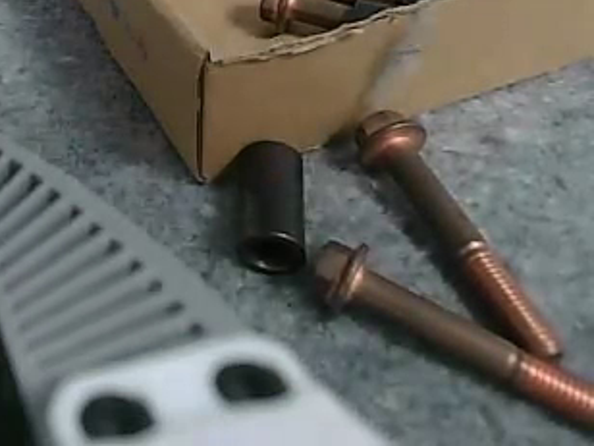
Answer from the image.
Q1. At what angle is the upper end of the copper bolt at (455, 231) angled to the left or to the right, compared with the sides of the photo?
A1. 38° to the left

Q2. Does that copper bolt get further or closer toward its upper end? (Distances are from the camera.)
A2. further

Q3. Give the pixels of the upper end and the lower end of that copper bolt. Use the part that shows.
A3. (367, 118) and (553, 359)

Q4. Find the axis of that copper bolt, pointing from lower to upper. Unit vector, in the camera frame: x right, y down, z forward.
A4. x=-0.43, y=-0.76, z=0.48

